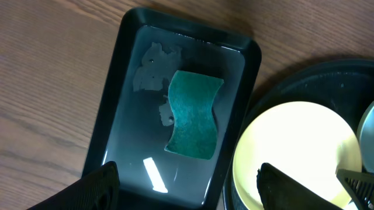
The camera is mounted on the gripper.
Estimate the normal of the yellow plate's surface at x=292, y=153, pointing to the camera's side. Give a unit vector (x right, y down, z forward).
(0.00, 0.07, -1.00)

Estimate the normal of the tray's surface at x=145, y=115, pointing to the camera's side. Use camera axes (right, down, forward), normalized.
(-0.01, 0.04, -1.00)

